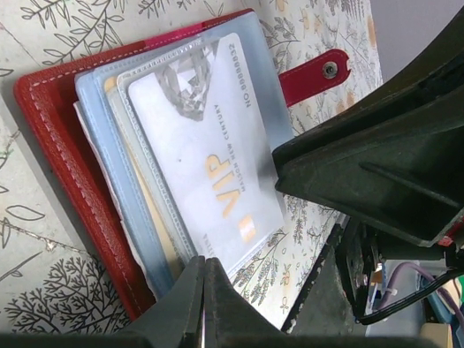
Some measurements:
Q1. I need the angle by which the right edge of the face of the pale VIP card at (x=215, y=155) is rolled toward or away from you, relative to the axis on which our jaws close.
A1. Away from me by 46 degrees

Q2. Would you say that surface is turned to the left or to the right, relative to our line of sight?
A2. To the right

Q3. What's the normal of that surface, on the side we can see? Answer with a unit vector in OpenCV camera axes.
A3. (0.75, 0.09, -0.65)

